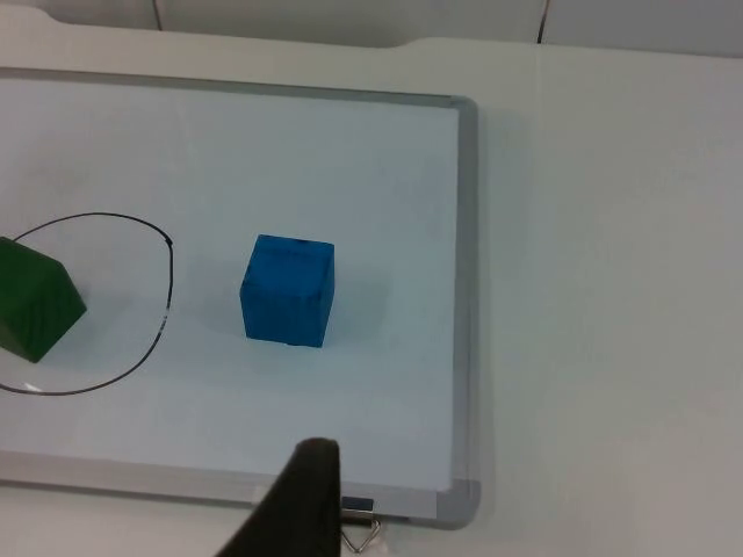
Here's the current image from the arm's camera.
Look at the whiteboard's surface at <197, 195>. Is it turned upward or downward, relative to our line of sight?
Upward.
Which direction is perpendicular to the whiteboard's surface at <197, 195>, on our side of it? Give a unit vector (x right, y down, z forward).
[0.00, -0.66, -0.75]
